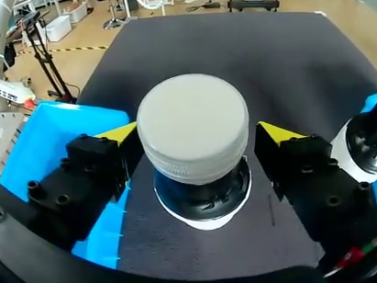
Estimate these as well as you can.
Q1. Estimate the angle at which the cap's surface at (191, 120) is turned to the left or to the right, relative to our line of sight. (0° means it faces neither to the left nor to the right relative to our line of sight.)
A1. to the left by 5°

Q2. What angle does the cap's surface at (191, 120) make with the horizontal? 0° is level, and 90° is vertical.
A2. 8°

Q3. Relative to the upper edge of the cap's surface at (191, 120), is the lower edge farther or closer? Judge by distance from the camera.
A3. closer

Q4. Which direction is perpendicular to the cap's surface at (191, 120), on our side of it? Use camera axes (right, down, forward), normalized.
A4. [-0.08, -0.35, -0.93]

